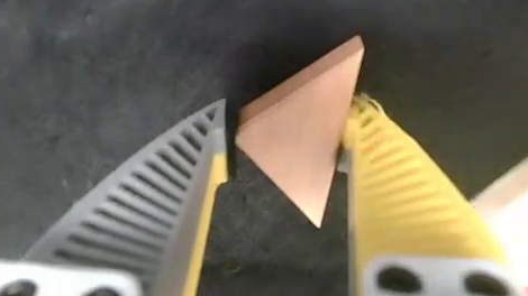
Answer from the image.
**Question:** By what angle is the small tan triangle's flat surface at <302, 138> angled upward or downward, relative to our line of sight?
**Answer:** 37 deg down

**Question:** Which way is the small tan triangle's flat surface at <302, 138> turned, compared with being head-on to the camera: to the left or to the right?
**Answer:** right

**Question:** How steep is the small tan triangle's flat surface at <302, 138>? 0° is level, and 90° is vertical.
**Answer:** 6 deg

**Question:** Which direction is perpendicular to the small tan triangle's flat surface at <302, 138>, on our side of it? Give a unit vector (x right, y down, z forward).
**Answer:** [0.07, 0.62, -0.79]

